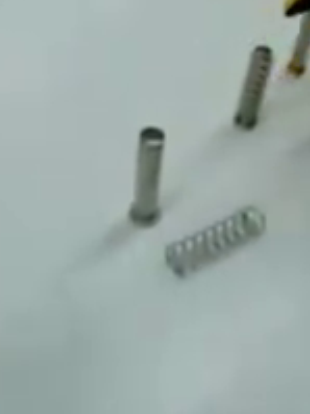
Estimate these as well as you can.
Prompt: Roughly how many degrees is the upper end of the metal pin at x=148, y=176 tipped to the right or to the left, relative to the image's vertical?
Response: 5 degrees right

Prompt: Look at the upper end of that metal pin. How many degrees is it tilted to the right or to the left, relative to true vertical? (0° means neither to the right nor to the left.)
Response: 1 degree right

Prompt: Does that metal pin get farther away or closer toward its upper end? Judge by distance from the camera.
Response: Closer

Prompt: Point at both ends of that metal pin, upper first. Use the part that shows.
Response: x=152, y=127 and x=143, y=225

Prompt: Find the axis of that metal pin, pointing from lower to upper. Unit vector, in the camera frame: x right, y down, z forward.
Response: x=0.07, y=-0.58, z=-0.81

